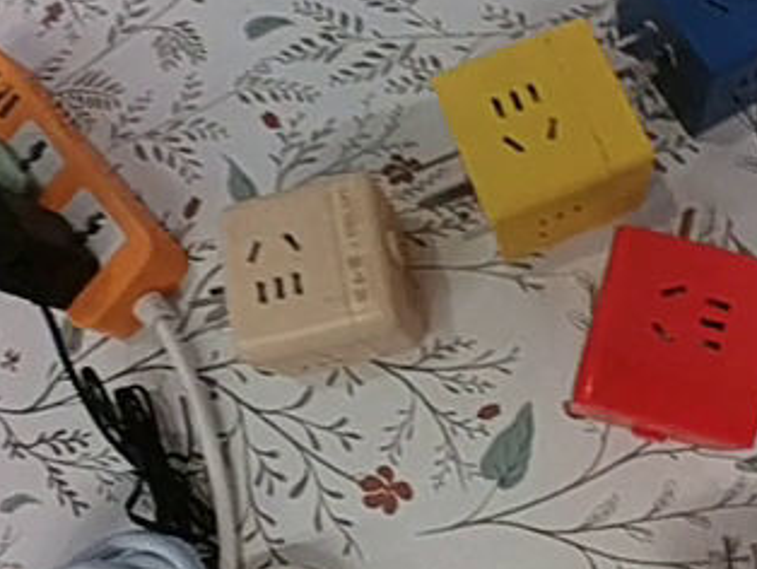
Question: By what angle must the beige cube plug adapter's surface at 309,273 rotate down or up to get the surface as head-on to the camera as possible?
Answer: Turn it down by 13°.

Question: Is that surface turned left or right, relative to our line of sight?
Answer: Left.

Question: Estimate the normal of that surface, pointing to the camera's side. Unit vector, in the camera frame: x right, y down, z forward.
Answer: [-0.24, -0.21, -0.95]

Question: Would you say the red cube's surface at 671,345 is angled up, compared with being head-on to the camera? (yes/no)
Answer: Yes.

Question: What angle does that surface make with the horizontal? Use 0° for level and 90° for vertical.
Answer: 1°.

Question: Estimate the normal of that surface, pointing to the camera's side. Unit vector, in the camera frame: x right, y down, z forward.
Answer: [-0.21, -0.22, -0.95]

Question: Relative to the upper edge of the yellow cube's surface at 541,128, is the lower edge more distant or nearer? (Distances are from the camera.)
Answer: Nearer.

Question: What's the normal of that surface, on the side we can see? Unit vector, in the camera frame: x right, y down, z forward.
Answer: [-0.23, -0.21, -0.95]

